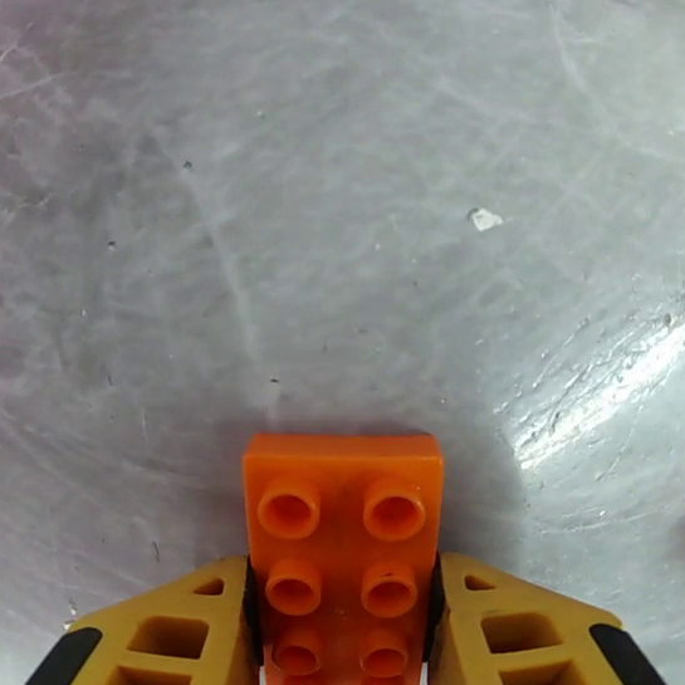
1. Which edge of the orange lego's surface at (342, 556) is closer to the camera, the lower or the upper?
upper
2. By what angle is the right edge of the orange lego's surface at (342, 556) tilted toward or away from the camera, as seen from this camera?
1° toward
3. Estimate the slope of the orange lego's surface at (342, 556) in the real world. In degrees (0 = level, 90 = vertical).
6°
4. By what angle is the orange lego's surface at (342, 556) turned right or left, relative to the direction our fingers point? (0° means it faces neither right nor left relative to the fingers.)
2° left
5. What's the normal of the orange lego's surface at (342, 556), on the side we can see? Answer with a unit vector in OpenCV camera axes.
x=-0.02, y=0.10, z=-0.99
